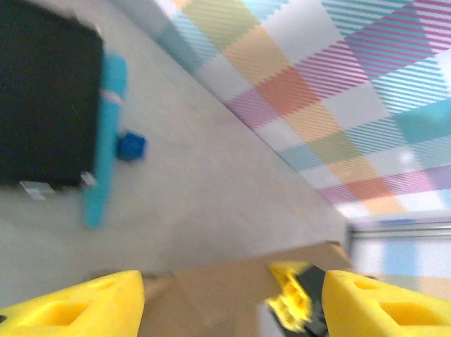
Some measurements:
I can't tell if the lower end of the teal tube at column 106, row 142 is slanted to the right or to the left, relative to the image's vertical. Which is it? Left
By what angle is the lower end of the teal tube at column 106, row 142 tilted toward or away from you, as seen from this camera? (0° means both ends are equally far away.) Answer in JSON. {"direction": "toward", "degrees": 15}
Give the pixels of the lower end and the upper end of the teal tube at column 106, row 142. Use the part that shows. column 93, row 228 and column 120, row 54
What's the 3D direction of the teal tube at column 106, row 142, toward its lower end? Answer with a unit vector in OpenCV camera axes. (-0.07, 0.98, -0.21)
